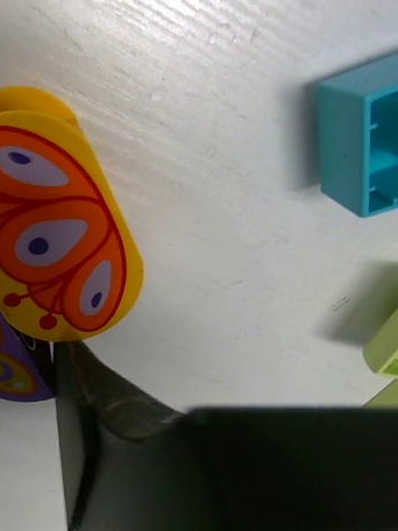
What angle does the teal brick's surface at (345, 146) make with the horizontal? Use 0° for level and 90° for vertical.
90°.
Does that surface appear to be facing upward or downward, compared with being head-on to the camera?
Downward.
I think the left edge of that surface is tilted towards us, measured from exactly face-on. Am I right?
No.
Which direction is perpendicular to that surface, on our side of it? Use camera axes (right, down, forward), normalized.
[-0.94, 0.29, -0.19]
